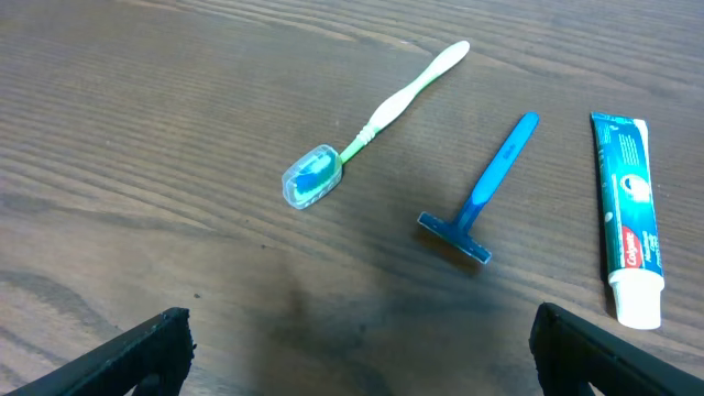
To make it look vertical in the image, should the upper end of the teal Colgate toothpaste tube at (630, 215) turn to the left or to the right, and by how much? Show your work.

Ends: upper (618, 108); lower (642, 329)
Result: Turn it 6 degrees right.

